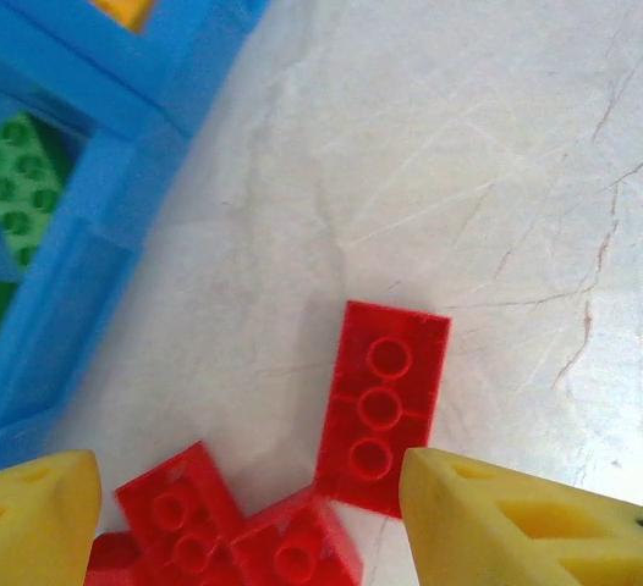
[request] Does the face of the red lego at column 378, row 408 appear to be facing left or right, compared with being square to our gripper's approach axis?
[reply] left
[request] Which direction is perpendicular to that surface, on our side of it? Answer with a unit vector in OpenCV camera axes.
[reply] (-0.11, -0.07, -0.99)
